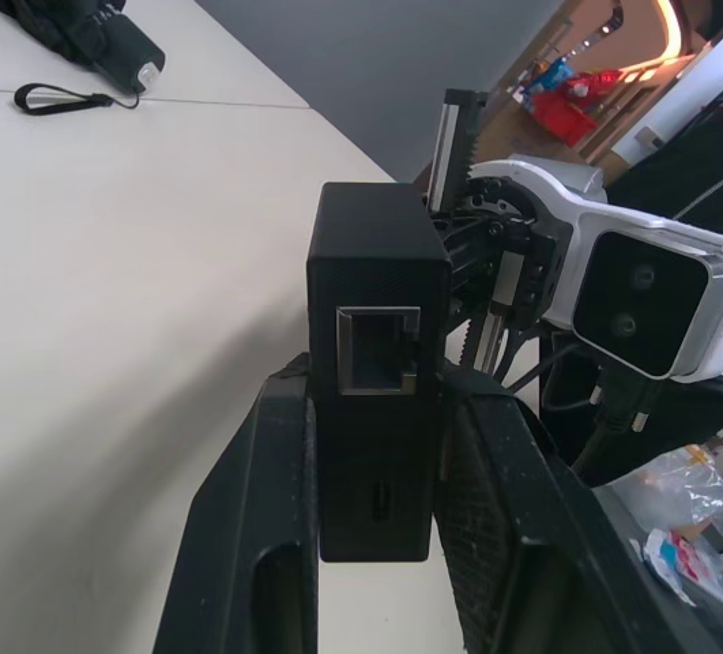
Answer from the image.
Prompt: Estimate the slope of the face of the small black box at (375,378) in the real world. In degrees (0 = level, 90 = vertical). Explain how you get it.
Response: Normal (right, down, forward): x=-0.01, y=0.30, z=-0.95
Up: x=0.61, y=-0.65, z=-0.45
Result: 77°

